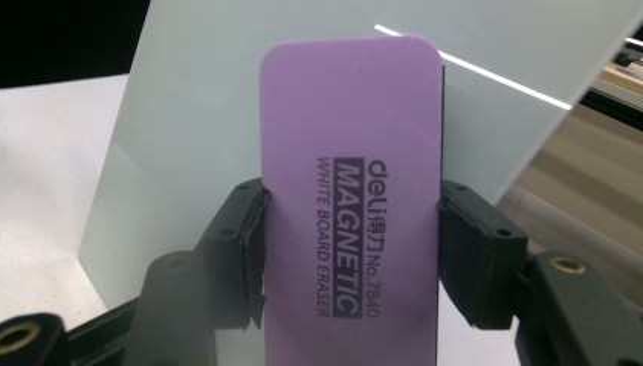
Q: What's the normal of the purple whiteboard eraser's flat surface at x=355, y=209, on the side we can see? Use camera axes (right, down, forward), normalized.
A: [-0.13, 0.06, -0.99]
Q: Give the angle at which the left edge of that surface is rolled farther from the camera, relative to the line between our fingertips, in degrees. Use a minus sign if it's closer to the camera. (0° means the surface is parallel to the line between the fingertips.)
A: 8
